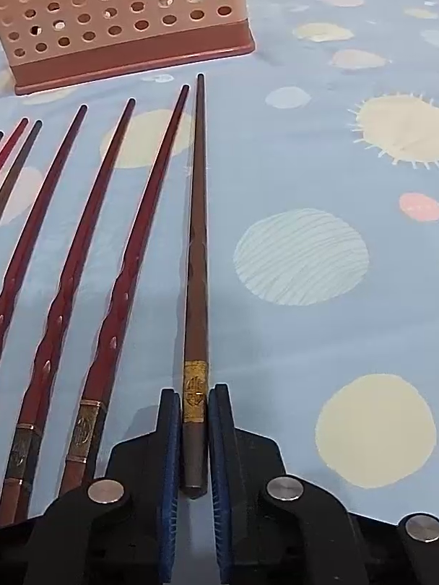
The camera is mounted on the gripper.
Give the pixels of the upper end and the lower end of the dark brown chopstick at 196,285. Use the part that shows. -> 201,74 and 192,498
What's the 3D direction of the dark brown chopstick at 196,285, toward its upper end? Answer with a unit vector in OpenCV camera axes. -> [-0.02, -0.79, 0.62]
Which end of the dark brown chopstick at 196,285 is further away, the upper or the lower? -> upper
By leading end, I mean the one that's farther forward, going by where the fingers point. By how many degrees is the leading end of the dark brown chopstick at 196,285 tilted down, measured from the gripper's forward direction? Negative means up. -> -37
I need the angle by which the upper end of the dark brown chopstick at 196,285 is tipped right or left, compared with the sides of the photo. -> 1° right
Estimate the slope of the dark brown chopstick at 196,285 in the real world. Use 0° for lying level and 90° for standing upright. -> 0°
